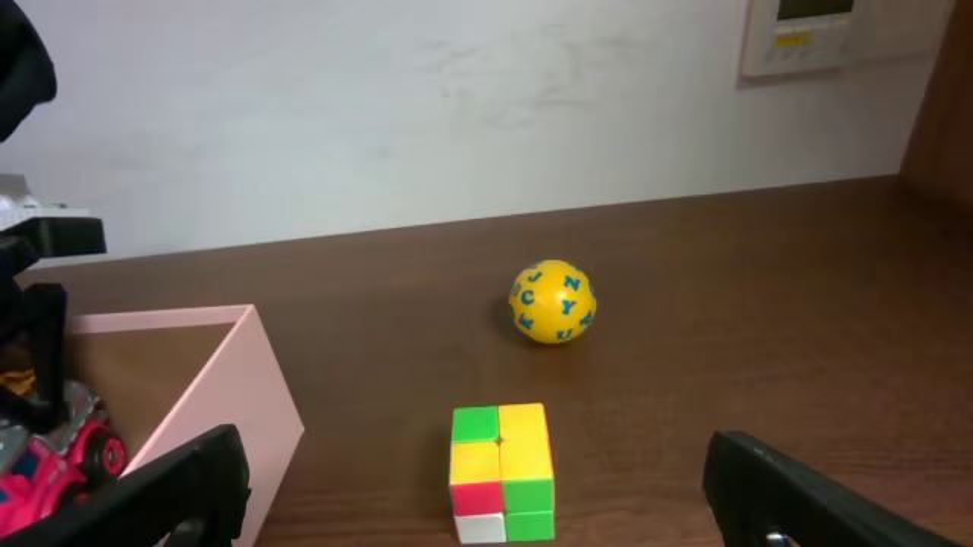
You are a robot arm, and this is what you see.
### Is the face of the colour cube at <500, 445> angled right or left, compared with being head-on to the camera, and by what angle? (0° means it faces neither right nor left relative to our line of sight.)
left by 6°

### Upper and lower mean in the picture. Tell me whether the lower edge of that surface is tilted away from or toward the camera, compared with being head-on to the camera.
toward

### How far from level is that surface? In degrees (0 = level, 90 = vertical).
0°

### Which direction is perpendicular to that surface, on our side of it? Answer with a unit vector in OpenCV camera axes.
(-0.09, -0.86, -0.49)

